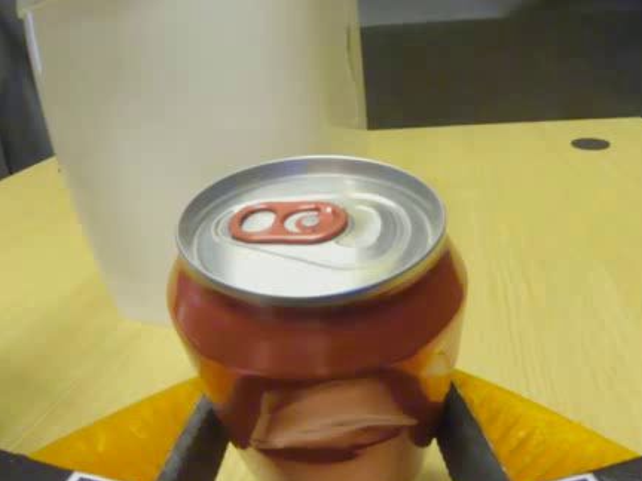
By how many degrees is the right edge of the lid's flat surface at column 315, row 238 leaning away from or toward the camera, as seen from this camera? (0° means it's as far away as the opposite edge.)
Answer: 8 degrees toward
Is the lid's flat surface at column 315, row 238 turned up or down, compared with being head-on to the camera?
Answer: Up
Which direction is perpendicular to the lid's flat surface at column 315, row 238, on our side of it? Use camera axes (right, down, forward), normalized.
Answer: x=-0.09, y=-0.72, z=-0.69
